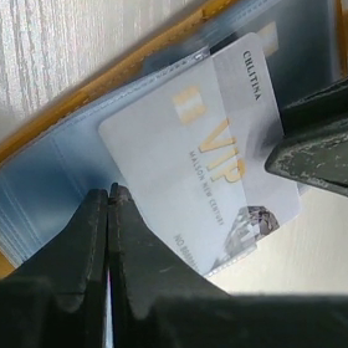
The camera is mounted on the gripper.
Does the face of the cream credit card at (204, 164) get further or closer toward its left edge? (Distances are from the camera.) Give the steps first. Normal (right, down, forward): (0.50, 0.49, -0.71)
Result: Closer
